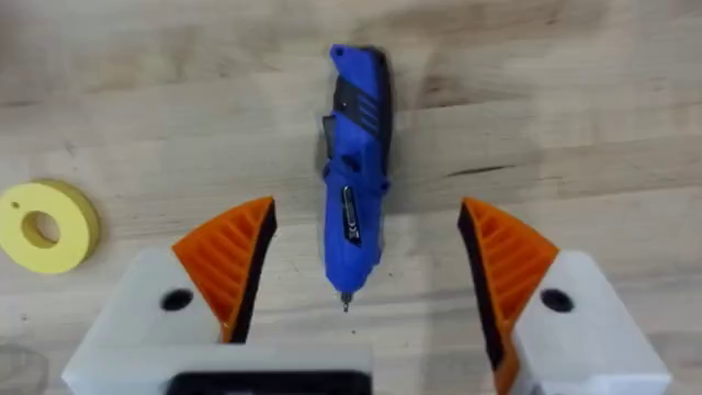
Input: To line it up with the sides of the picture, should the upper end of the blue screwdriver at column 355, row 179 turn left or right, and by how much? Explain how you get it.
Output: Ends: upper column 362, row 46; lower column 349, row 311
Result: turn it left by 3°
